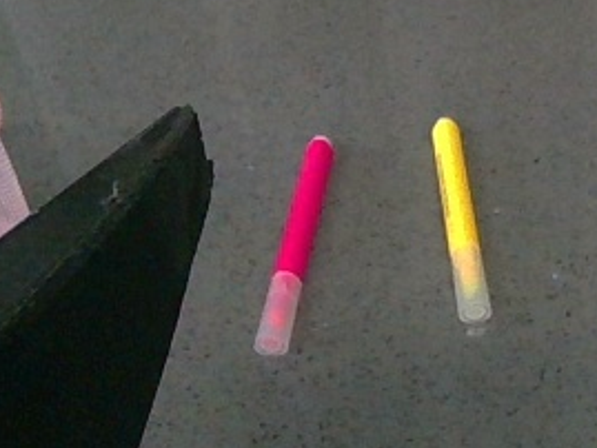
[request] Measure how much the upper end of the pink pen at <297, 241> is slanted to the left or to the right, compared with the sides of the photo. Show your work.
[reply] Ends: upper <324, 136>; lower <268, 355>
Result: 14° right
